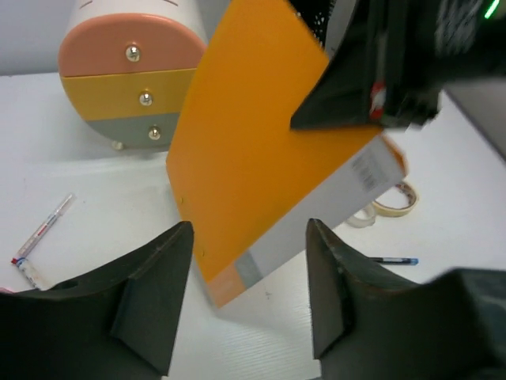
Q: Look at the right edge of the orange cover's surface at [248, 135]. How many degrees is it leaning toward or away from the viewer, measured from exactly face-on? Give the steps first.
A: Normal (right, down, forward): (-0.72, 0.08, -0.69)
Result: Toward the viewer by 47°
